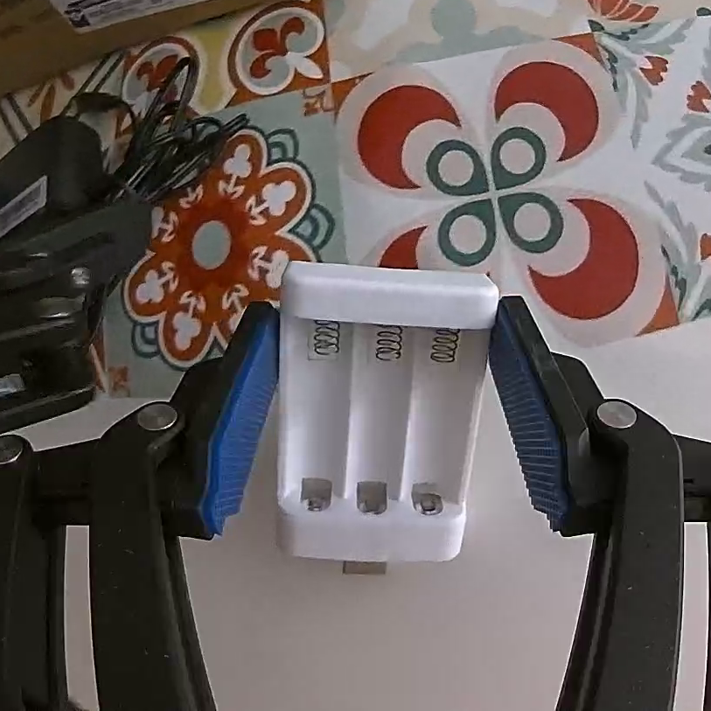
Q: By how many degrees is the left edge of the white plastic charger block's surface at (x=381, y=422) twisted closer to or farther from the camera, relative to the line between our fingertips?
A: 3° farther from the camera
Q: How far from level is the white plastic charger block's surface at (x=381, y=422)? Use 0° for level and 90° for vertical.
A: 21°
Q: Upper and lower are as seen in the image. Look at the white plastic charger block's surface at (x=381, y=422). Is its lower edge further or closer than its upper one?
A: further
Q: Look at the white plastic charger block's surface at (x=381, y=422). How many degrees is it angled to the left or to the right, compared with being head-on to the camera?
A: 4° to the left
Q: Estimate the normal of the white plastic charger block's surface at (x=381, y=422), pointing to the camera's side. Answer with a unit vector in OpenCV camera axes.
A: [-0.11, 0.30, -0.95]
